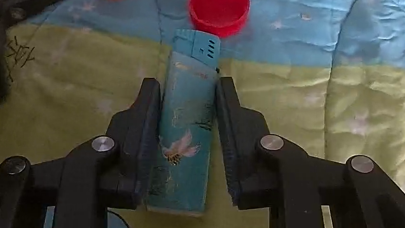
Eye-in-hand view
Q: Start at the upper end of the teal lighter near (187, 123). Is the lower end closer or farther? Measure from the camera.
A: closer
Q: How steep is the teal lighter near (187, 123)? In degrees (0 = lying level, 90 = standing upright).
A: 3°
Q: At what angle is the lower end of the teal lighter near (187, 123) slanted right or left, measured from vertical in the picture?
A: 8° left
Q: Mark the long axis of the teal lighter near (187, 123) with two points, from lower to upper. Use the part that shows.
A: (174, 214) and (199, 30)
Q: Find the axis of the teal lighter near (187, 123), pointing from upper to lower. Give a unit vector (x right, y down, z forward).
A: [-0.11, 0.96, -0.27]
